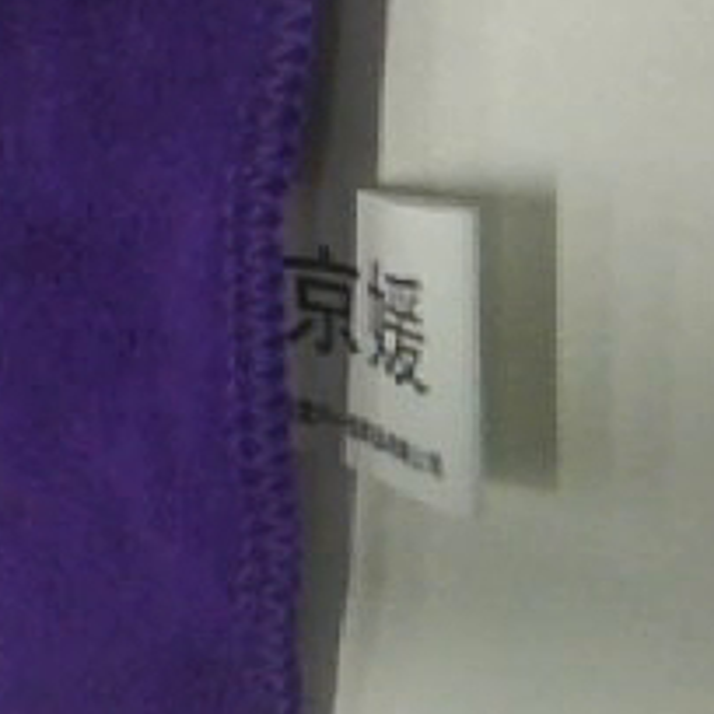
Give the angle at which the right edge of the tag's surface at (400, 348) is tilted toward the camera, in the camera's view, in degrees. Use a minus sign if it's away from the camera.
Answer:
54
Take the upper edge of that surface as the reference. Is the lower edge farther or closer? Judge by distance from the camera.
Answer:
Farther.
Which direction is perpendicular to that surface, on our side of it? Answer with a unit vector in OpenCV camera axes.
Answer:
x=-0.80, y=0.23, z=-0.55
